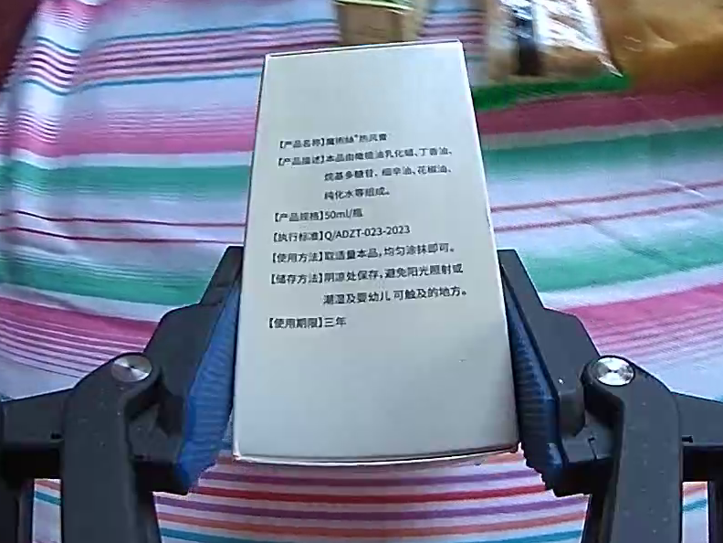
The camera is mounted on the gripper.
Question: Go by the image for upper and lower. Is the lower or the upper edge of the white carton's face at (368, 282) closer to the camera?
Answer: lower

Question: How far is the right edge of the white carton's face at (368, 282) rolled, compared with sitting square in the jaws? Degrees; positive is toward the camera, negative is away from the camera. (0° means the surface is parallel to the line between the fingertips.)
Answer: 5

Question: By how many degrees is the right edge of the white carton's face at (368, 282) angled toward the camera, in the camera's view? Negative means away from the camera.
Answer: 5

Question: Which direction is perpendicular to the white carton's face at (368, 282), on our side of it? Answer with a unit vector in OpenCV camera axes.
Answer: (-0.10, -0.37, -0.92)

